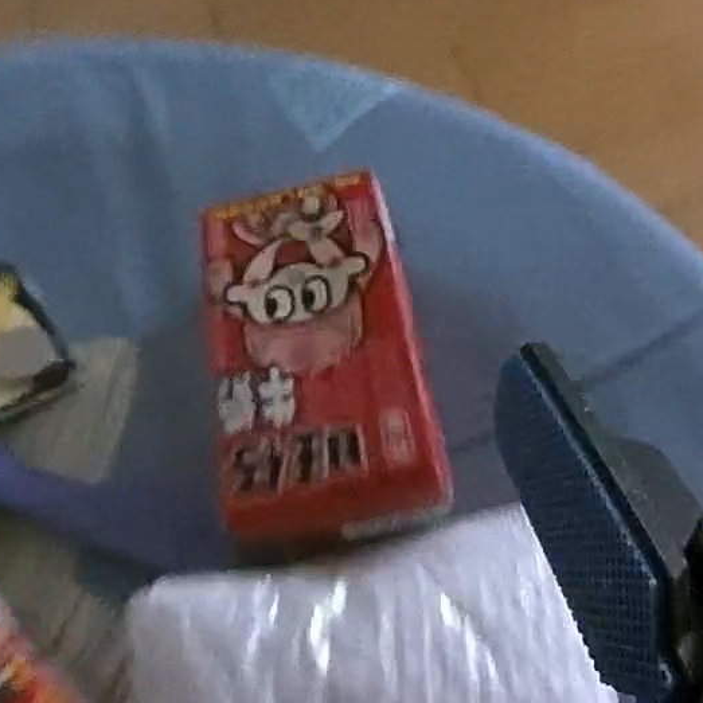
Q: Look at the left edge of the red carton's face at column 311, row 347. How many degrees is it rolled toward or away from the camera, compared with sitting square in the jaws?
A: Away by 18 degrees.
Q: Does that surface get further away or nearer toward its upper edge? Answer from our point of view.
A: Further away.
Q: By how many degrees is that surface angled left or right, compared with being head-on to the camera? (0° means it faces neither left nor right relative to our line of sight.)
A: Left by 14 degrees.
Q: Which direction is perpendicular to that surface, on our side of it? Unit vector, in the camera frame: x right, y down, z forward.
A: [-0.18, -0.40, -0.90]
